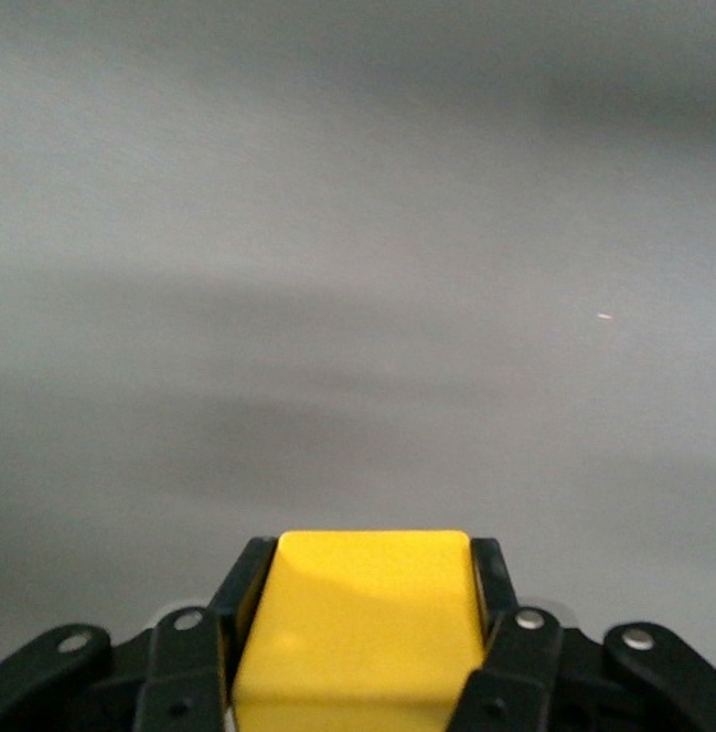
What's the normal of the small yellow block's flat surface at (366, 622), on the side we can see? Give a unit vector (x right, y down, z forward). x=-0.02, y=-0.93, z=-0.37
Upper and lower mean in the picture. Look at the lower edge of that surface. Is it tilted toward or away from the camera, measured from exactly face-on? Toward
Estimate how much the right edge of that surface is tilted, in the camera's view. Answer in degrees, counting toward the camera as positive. 2
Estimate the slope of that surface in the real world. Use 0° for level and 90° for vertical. 83°
